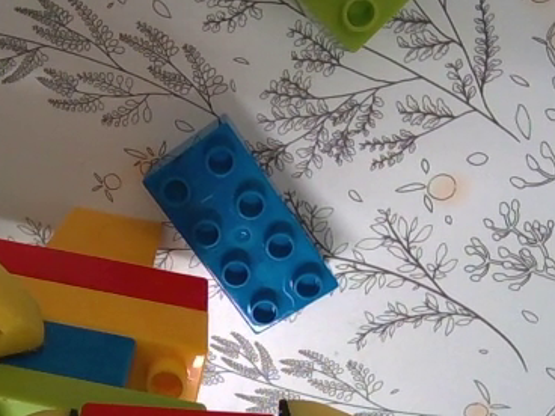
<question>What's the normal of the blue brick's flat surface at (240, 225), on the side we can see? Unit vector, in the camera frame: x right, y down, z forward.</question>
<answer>[0.13, 0.28, -0.95]</answer>
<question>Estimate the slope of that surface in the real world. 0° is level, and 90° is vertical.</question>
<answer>2 deg</answer>
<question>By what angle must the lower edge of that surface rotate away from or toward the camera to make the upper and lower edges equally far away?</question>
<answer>Turn it 18 deg toward the camera</answer>
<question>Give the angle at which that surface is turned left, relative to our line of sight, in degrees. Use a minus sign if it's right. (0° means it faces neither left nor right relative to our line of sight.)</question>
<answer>-4</answer>
